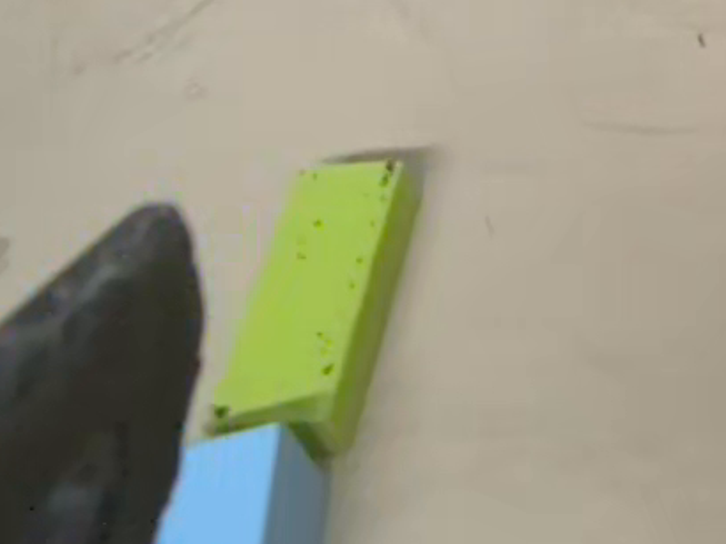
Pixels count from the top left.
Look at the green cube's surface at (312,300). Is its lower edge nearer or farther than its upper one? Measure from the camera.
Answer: Nearer.
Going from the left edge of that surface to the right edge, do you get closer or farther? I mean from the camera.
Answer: Closer.
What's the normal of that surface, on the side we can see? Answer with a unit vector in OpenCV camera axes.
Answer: (-0.35, -0.51, -0.78)
